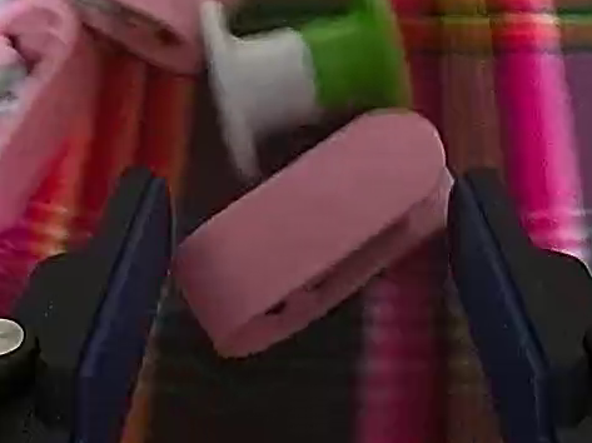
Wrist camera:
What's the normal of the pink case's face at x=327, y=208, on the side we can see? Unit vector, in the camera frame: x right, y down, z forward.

(-0.11, -0.16, -0.98)

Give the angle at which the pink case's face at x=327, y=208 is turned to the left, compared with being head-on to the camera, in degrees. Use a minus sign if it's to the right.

4

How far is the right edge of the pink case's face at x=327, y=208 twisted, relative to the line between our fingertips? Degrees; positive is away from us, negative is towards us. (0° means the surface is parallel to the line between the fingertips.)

-6

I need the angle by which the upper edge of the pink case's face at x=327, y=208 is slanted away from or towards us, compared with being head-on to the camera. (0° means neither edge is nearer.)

Away by 10 degrees

